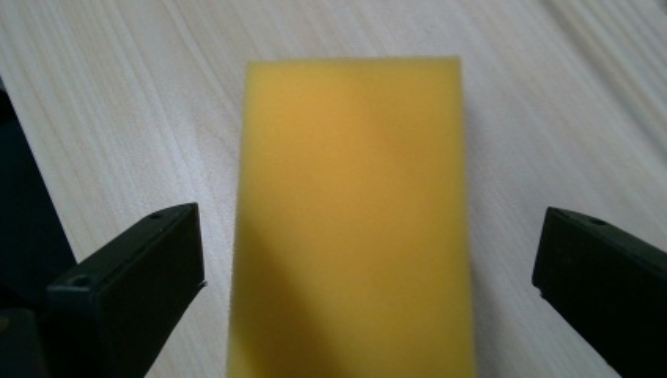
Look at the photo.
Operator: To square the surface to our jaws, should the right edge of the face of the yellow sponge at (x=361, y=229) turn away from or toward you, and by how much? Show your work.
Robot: Normal (right, down, forward): x=-0.08, y=-0.16, z=-0.98
Line between the fingertips: x=1.00, y=0.01, z=0.01
Result: turn it away from me by 5 degrees
